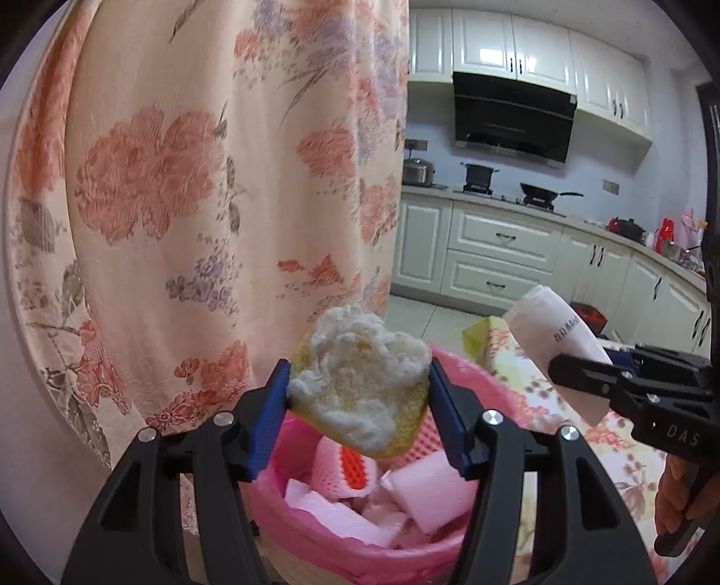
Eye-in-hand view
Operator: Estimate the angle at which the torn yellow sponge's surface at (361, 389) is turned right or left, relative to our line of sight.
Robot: 0 degrees
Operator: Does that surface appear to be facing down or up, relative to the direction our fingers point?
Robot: up
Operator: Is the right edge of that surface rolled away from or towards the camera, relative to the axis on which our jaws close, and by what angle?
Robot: towards by 1 degree
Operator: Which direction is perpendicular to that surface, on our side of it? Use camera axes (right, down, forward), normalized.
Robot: x=0.00, y=-0.45, z=-0.89
